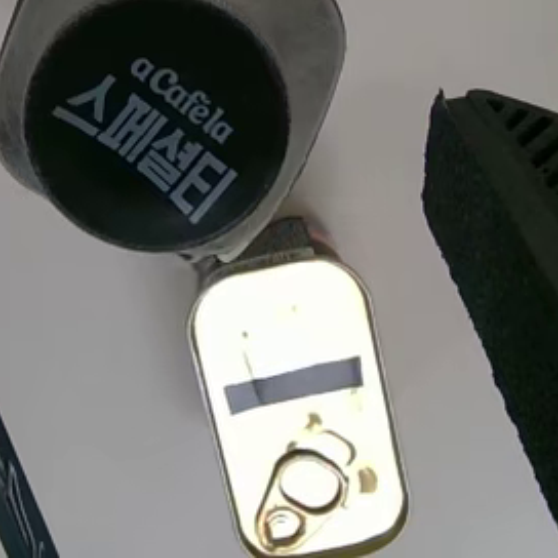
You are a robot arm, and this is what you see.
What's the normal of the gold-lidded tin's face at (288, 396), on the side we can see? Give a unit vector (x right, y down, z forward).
x=0.08, y=0.39, z=-0.92
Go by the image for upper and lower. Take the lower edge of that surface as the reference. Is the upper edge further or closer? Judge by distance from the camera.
Closer.
